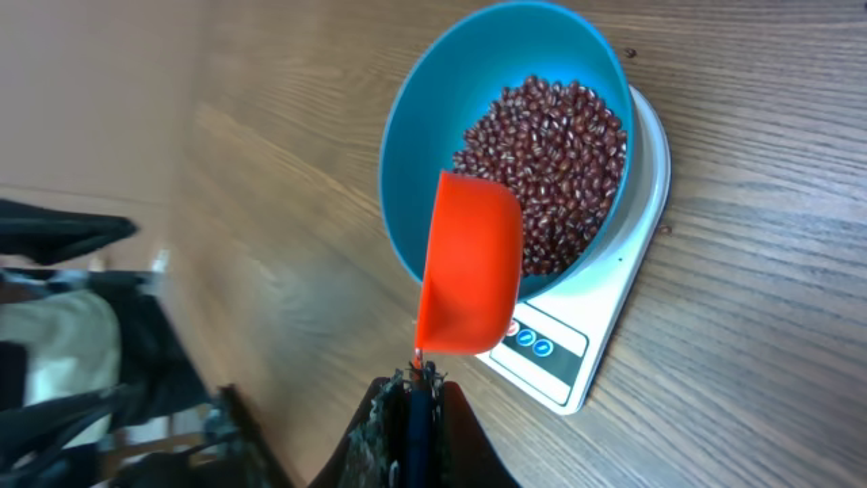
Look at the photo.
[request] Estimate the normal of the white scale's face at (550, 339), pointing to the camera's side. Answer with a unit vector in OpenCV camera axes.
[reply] [-0.70, 0.03, -0.72]
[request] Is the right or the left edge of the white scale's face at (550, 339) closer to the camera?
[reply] The right edge
